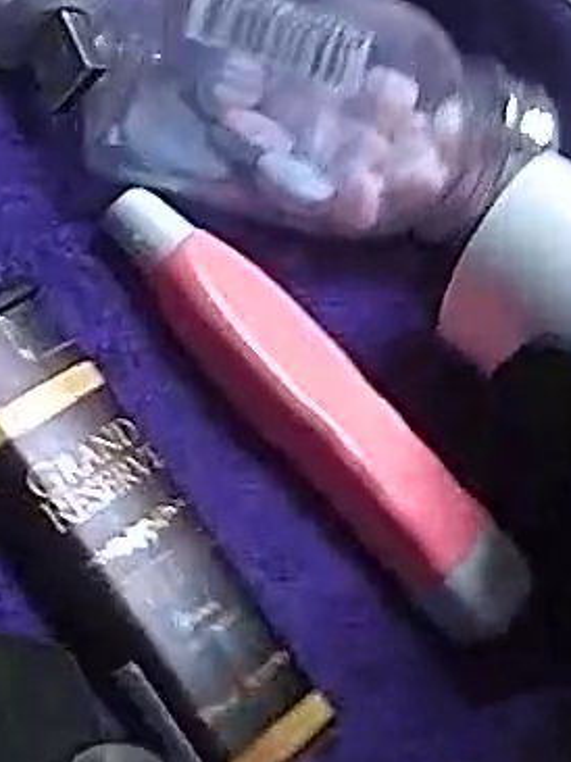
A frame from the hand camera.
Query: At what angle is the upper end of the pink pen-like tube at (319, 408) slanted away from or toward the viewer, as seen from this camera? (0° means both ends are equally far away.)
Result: 5° toward the viewer
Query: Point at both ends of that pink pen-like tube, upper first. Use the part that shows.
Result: (121, 194) and (507, 627)
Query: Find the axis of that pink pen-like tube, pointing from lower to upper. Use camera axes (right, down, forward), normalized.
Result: (-0.68, -0.73, -0.05)
